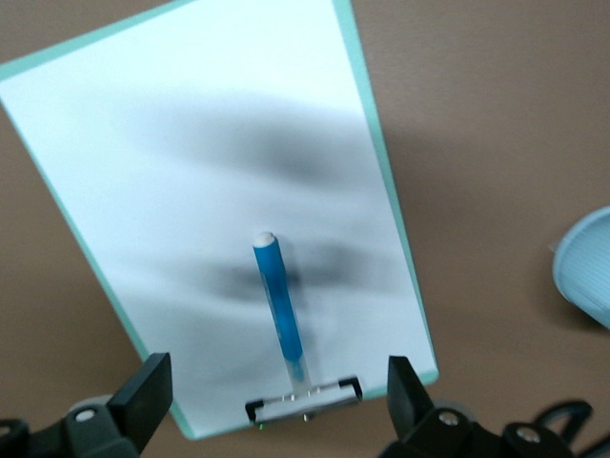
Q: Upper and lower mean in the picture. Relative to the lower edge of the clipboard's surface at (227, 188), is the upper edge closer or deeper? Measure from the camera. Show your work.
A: Normal (right, down, forward): [-0.01, 0.31, -0.95]
Result: closer
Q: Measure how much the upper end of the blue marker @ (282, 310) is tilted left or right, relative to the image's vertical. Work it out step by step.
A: Ends: upper (263, 233); lower (303, 394)
Result: left by 14 degrees
